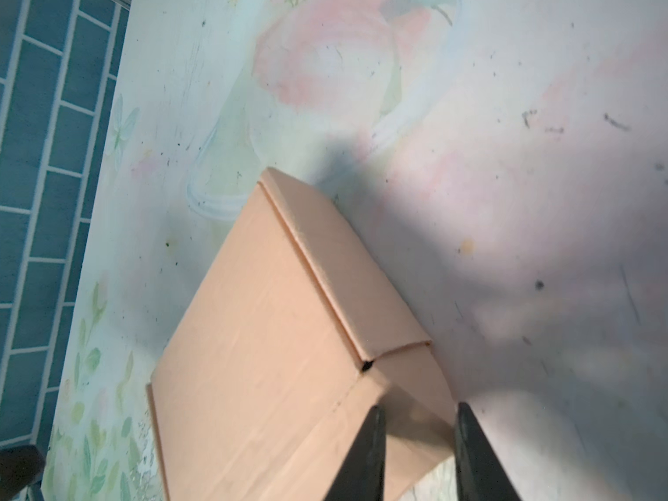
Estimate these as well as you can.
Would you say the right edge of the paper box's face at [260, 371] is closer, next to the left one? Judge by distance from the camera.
Yep.
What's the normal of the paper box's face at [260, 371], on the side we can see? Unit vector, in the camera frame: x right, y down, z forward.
[-0.74, -0.12, -0.66]
